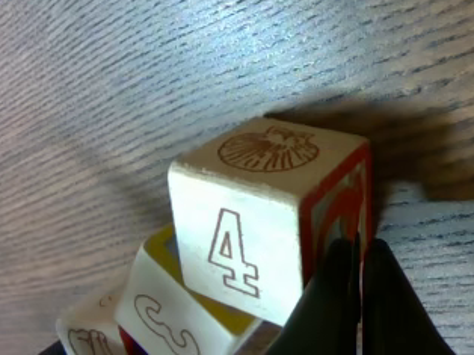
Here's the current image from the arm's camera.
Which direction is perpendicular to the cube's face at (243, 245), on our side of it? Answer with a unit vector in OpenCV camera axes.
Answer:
(-0.60, 0.41, -0.69)
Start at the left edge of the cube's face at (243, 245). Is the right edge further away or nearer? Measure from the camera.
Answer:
nearer
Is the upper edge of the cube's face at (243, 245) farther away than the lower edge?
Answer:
no
